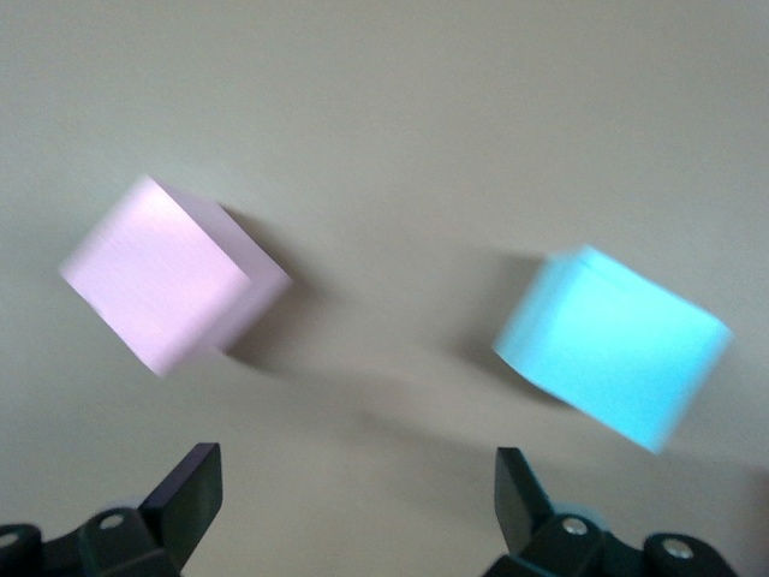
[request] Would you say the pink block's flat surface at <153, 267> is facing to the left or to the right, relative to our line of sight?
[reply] To the left
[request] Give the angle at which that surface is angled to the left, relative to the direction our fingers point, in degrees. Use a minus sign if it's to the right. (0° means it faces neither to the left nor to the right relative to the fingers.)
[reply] 5
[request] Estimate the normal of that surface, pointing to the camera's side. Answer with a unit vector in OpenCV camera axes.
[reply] (-0.10, 0.01, -1.00)
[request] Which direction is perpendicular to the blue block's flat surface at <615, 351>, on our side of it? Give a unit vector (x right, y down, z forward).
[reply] (-0.12, 0.00, -0.99)
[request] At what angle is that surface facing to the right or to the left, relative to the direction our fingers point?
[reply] To the left by 6°
